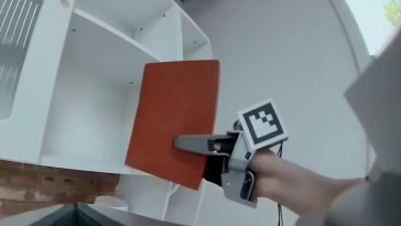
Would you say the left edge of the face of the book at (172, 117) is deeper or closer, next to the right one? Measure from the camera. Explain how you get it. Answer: Normal (right, down, forward): (-0.19, -0.21, -0.96)
Result: deeper
